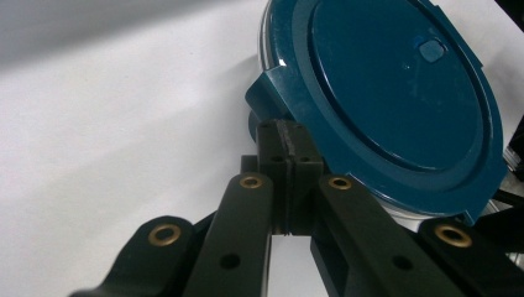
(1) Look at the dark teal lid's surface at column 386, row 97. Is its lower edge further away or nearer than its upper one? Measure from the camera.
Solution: nearer
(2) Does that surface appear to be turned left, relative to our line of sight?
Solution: no
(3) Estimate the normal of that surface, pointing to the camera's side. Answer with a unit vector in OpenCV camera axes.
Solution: [0.35, -0.31, -0.88]
